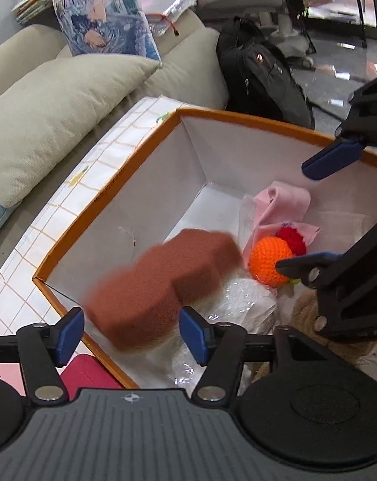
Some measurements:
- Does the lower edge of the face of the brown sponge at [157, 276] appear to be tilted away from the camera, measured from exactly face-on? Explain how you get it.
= Normal (right, down, forward): x=0.00, y=-0.72, z=-0.69
Result: no
